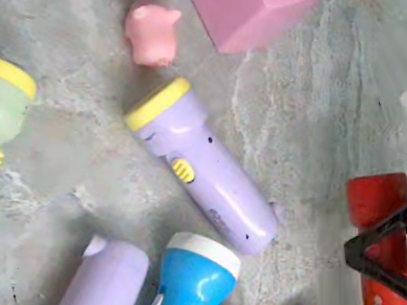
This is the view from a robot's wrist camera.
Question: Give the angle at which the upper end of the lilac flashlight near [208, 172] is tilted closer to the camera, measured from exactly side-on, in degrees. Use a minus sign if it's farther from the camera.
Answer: 13

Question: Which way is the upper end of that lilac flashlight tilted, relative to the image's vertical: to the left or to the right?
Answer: Left

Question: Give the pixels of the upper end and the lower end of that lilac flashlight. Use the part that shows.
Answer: [148, 96] and [268, 247]

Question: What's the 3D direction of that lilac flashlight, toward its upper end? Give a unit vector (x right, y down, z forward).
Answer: [-0.62, -0.76, -0.20]

